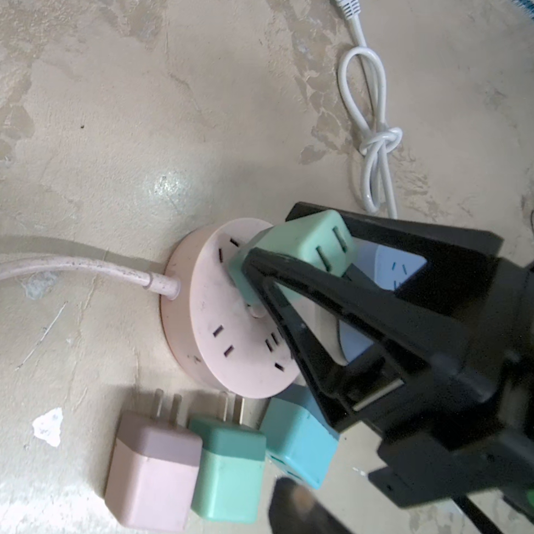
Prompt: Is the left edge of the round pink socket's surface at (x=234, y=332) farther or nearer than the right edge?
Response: nearer

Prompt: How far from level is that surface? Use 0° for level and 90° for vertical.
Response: 5°

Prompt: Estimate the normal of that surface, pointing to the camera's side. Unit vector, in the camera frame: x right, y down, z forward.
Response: [0.68, -0.12, -0.72]

